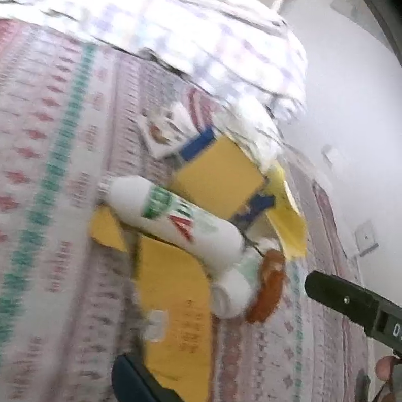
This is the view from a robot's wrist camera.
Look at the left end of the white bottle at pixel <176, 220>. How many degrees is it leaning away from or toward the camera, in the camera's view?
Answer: Toward by 6 degrees.
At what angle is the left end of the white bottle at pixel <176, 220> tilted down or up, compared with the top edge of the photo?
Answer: Up by 29 degrees.
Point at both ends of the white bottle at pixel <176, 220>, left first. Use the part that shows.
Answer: <108, 187> and <240, 258>
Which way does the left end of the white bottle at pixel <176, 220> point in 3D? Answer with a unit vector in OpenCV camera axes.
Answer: x=-0.89, y=-0.43, z=-0.15
